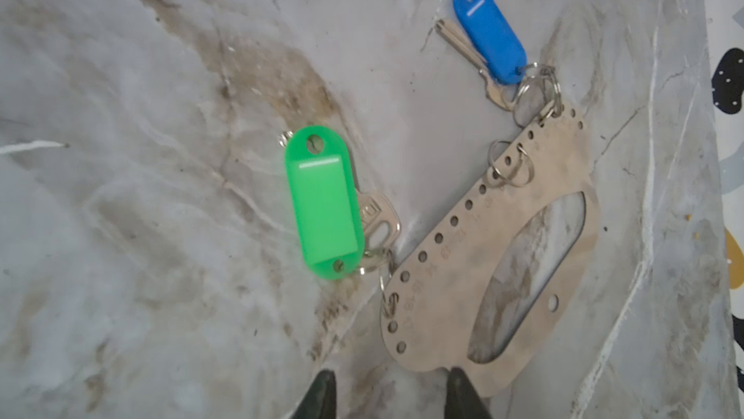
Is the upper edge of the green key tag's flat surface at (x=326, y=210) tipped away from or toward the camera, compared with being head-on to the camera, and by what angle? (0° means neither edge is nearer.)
Toward the camera by 2°

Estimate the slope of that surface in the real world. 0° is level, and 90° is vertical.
10°

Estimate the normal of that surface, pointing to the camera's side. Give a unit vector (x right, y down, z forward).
x=0.25, y=0.04, z=-0.97

